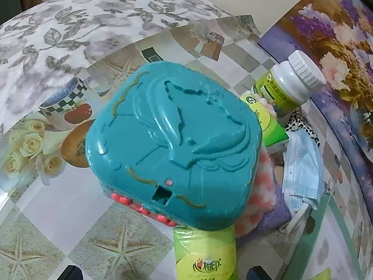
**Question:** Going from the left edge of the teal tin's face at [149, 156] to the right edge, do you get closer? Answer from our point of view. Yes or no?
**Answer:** no

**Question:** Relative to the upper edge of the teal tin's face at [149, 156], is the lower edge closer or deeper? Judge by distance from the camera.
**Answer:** closer

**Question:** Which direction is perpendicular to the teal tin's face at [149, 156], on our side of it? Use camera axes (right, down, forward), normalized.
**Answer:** [0.33, -0.39, -0.86]

